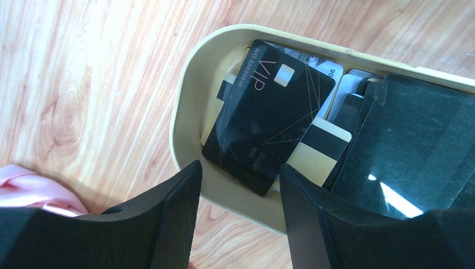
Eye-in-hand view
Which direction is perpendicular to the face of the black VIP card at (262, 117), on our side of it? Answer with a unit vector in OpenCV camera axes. x=-0.38, y=0.18, z=-0.91
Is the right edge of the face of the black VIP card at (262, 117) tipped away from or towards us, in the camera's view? Towards us.
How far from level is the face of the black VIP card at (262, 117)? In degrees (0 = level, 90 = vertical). 2°.
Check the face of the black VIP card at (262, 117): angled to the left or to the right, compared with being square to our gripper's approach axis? To the left.
